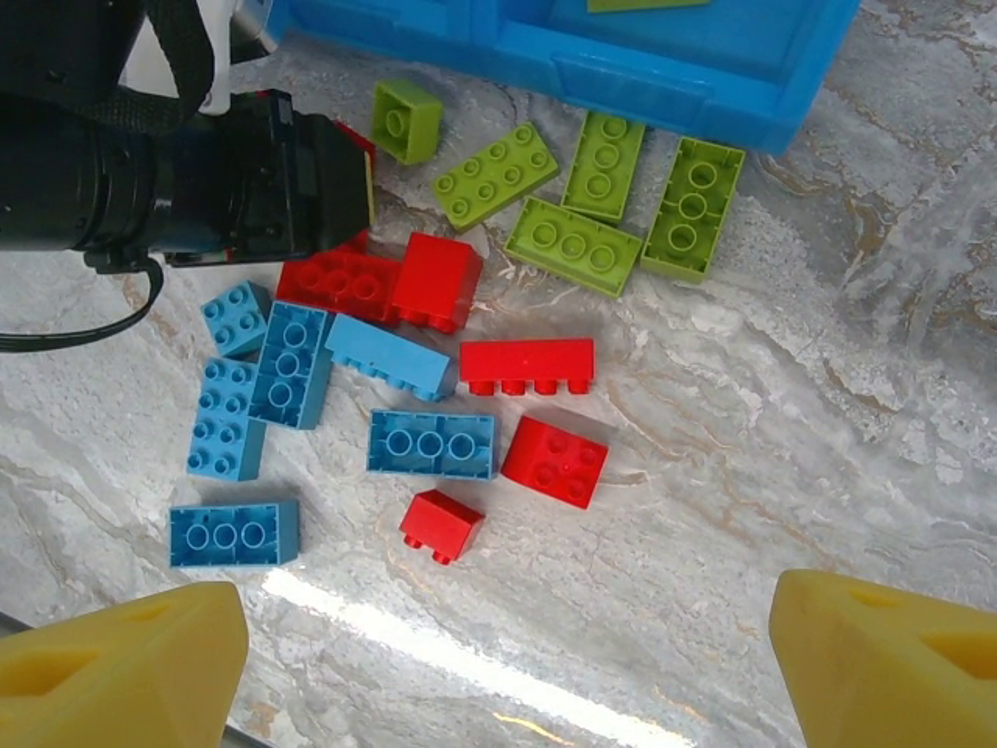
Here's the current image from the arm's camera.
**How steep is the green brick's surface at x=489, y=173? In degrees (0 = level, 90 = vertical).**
1°.

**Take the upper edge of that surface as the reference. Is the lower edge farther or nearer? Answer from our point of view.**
Nearer.

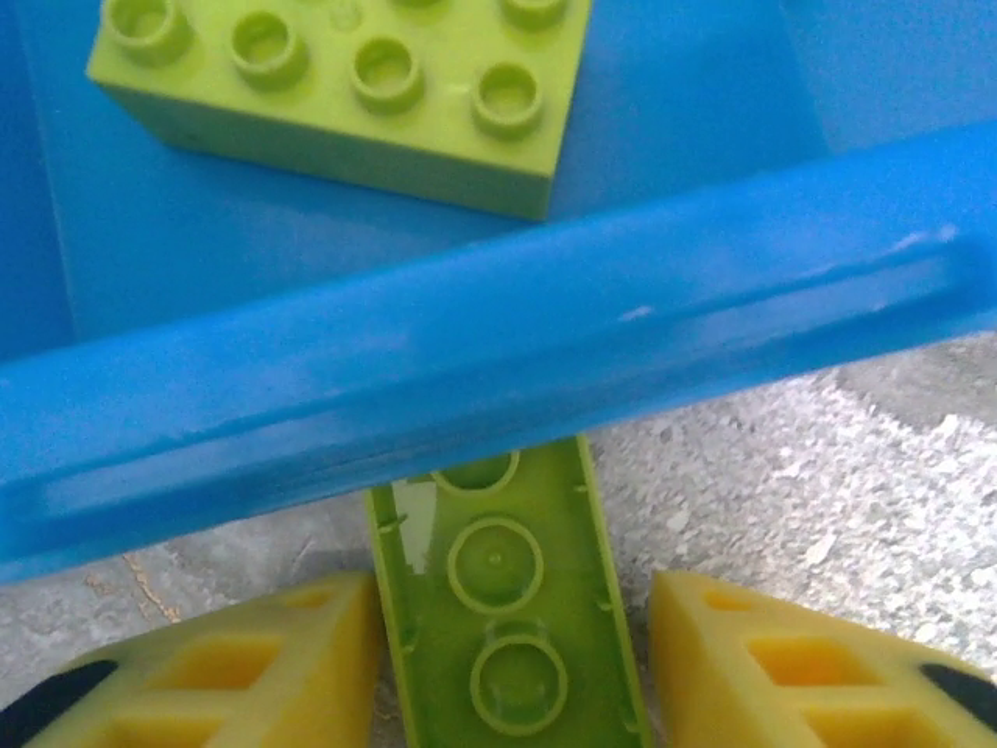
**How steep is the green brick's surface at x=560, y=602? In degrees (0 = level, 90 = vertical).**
5°.

